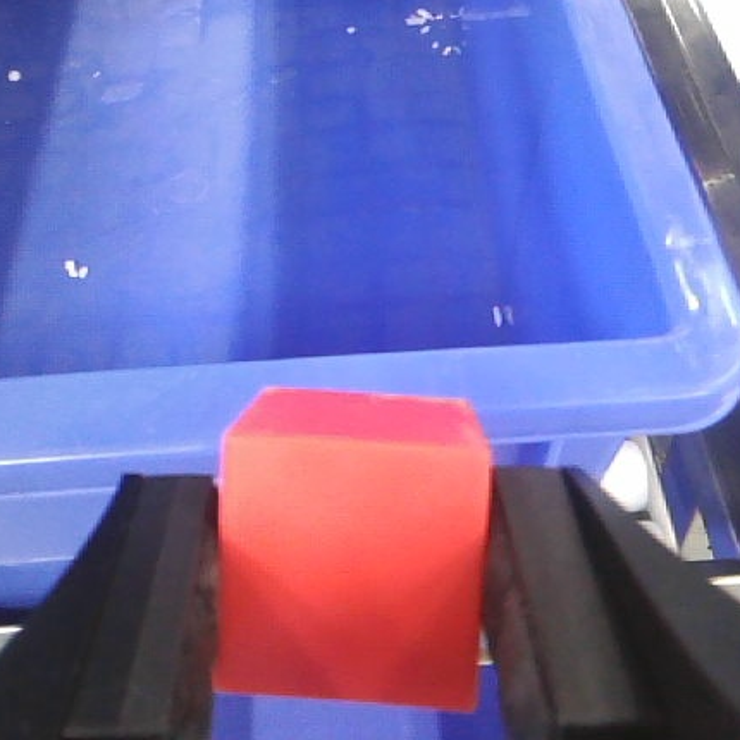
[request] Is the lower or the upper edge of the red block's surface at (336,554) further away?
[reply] the lower edge
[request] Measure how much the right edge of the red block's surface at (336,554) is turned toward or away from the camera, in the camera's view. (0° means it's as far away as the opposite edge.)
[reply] 2° toward the camera
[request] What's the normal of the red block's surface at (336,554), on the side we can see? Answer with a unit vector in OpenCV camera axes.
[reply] (0.00, 0.23, -0.97)
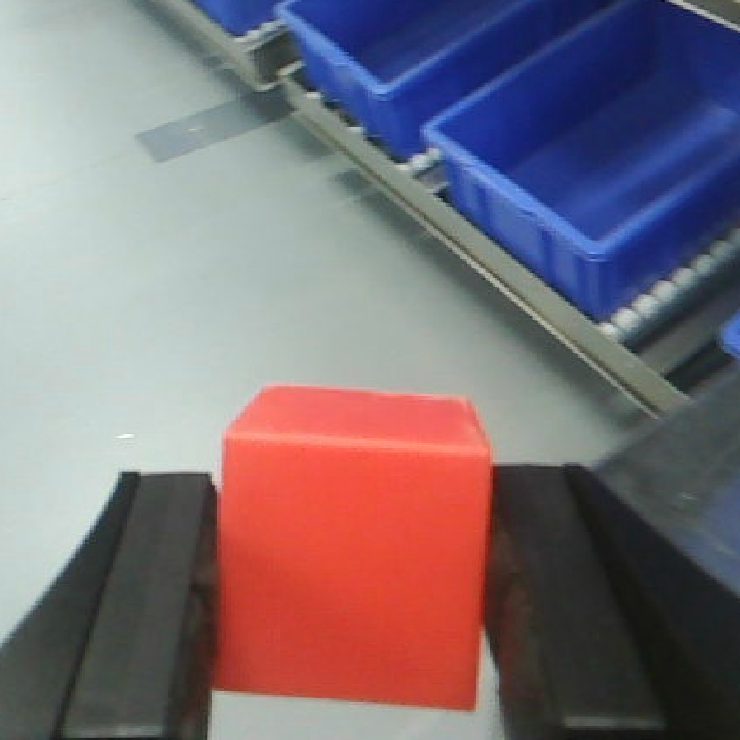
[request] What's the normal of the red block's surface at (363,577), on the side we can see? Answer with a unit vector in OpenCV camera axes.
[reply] (0.06, 0.34, -0.94)
